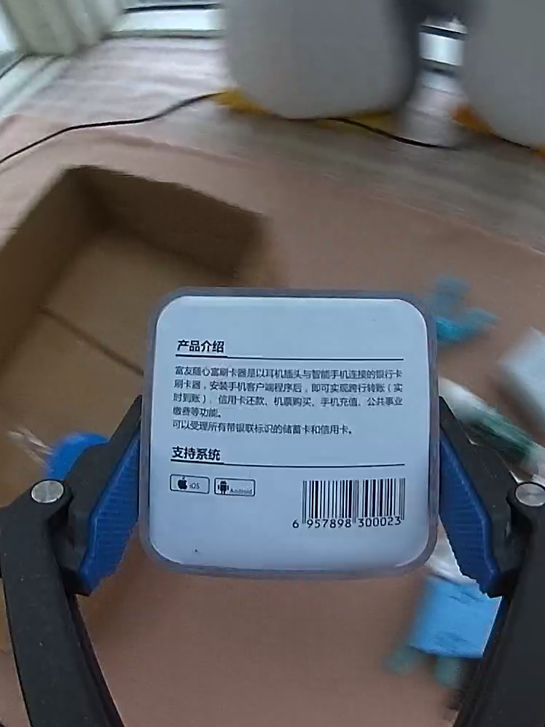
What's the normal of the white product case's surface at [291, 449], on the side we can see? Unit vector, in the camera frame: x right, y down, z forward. [0.00, -0.18, -0.98]
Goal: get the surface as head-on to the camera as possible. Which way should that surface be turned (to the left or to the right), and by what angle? turn it to the left by 3°
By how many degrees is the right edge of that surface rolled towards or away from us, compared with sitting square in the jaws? away from us by 2°
